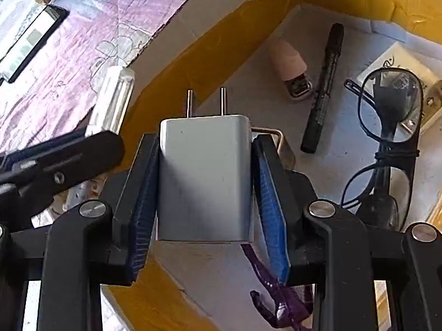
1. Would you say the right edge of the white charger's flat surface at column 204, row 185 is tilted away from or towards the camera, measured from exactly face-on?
Towards the camera
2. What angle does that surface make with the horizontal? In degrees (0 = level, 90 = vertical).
18°
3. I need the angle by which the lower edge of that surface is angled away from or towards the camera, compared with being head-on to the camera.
4° towards the camera
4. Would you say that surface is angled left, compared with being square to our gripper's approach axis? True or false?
True
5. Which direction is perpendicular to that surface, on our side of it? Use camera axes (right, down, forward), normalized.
x=-0.17, y=-0.12, z=-0.98
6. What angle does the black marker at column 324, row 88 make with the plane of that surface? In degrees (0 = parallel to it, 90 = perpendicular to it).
9°
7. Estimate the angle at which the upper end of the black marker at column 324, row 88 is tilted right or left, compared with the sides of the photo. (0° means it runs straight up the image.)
14° right
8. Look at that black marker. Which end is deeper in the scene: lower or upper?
The upper end
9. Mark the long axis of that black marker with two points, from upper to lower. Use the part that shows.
column 338, row 23 and column 307, row 152
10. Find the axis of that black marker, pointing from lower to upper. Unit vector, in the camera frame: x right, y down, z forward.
x=0.35, y=-0.91, z=0.21
